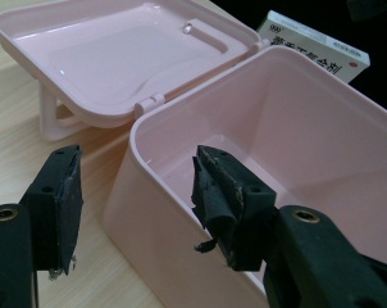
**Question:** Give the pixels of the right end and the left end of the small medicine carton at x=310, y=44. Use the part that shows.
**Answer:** x=364, y=69 and x=263, y=21

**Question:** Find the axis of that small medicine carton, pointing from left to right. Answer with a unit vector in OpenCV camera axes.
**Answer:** x=0.86, y=0.51, z=0.10

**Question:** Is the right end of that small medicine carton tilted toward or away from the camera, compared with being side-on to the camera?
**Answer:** away from the camera

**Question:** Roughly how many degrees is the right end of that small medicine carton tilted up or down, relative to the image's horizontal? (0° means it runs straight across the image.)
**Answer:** down by 26 deg

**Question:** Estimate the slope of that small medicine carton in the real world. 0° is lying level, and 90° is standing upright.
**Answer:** 0 deg

